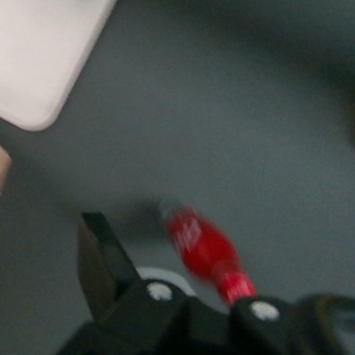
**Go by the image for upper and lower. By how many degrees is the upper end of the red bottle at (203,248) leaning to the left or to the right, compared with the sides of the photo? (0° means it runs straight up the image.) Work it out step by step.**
Ends: upper (166,203); lower (246,300)
Result: 40 degrees to the left

